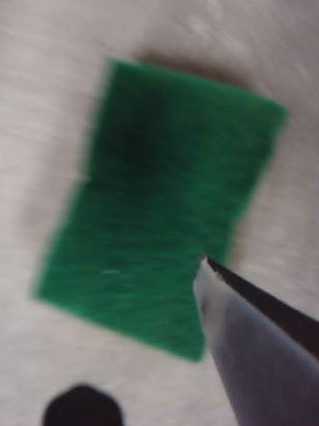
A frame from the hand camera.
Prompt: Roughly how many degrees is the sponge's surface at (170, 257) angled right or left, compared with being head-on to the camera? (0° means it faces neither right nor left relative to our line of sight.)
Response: left by 1°

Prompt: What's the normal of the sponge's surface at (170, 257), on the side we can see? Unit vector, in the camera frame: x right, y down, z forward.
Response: [-0.04, 0.03, -1.00]

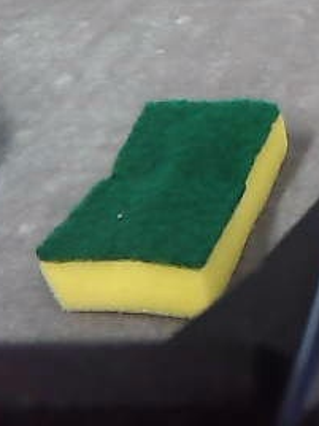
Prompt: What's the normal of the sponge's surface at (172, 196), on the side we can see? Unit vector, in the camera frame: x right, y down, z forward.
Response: [-0.30, -0.71, -0.63]

